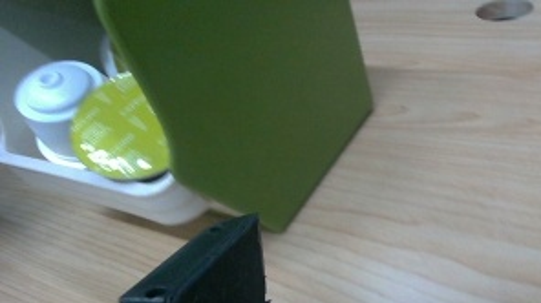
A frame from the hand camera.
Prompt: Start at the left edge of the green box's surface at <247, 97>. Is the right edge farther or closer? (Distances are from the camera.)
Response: farther

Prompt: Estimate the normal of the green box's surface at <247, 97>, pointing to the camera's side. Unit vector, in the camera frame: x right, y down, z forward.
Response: [0.72, 0.13, -0.69]

